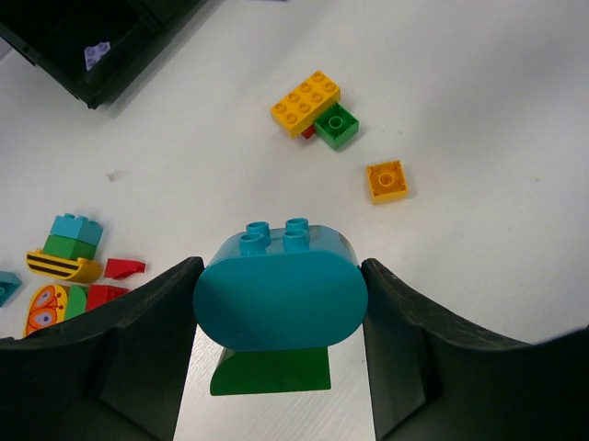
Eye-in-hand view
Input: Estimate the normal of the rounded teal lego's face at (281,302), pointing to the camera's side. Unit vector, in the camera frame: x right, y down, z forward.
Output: [-0.03, 0.21, -0.98]
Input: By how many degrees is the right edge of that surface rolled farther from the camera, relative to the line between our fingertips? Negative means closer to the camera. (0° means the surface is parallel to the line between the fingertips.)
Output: -2
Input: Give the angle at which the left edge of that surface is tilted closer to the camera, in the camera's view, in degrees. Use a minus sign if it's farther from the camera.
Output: -4
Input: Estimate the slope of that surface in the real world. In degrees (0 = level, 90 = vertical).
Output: 30 degrees
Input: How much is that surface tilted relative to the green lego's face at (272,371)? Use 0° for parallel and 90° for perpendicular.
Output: 12 degrees
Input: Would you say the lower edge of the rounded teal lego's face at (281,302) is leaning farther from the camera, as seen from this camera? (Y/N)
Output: Y
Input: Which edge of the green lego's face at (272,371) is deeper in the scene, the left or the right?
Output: left
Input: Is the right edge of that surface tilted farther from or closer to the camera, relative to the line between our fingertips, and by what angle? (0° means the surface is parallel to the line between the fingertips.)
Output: 6 degrees closer
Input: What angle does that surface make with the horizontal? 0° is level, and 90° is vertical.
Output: 18 degrees
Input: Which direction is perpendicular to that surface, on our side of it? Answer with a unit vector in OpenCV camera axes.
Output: [-0.10, 0.02, -1.00]
